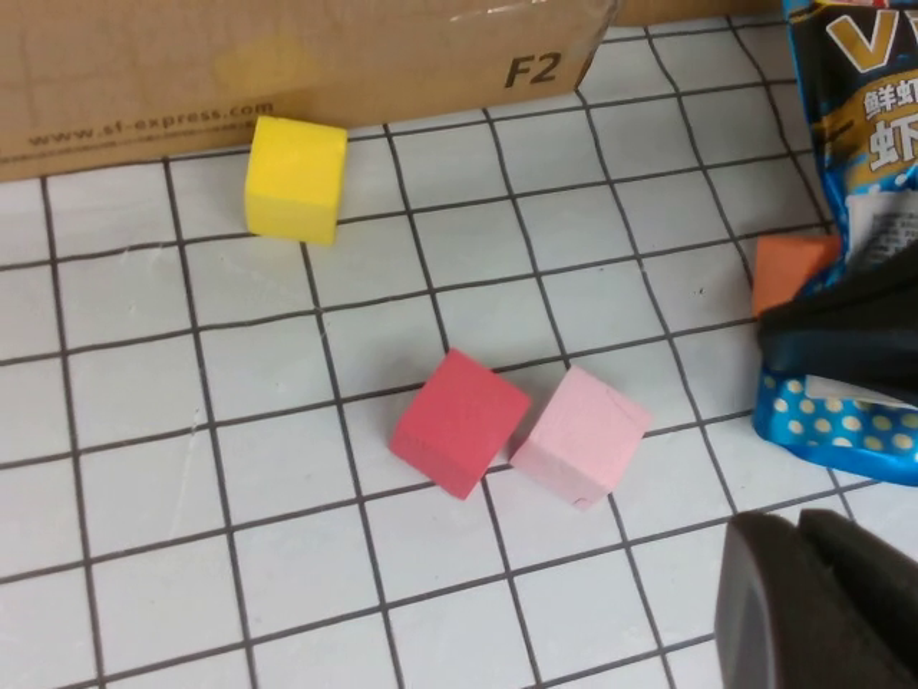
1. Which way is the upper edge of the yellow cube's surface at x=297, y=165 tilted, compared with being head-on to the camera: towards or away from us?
away
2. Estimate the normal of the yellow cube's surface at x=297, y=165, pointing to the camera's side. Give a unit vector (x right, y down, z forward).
[0.15, -0.33, -0.93]
